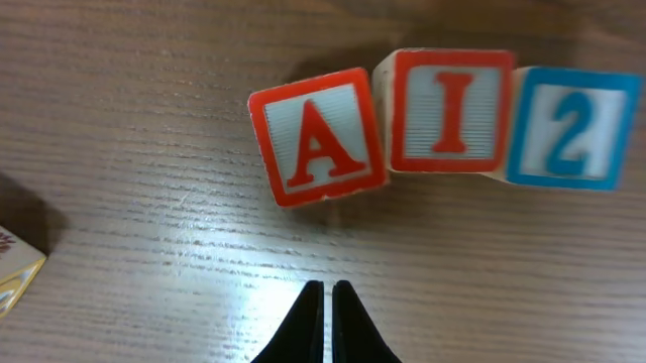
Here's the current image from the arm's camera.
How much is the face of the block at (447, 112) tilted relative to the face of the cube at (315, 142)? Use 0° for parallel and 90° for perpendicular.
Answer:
2°
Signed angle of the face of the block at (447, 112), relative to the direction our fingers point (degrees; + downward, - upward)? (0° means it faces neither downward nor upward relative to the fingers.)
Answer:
-15
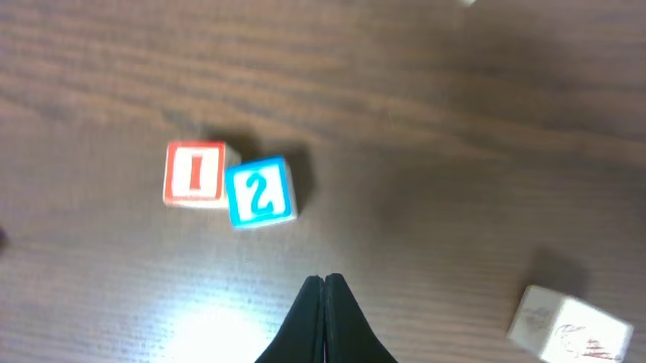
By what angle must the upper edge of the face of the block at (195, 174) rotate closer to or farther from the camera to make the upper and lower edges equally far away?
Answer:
turn it closer to the camera by 11°
